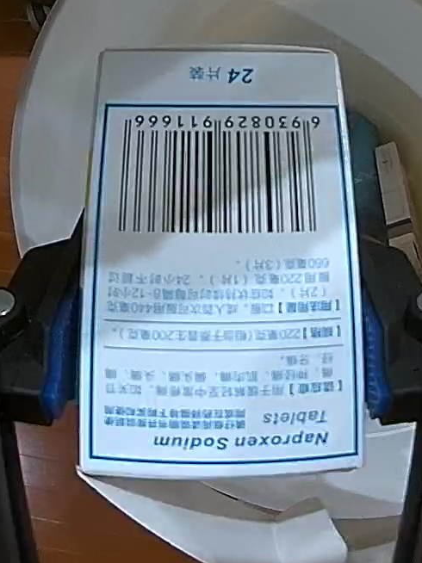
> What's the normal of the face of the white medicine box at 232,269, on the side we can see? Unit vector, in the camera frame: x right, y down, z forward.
x=-0.02, y=-0.05, z=-1.00
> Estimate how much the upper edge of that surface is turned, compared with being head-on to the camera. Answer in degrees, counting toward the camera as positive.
-4
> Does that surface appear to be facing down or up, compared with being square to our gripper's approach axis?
Up.
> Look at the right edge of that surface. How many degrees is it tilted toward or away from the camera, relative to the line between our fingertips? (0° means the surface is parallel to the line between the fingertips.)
2 degrees toward the camera.
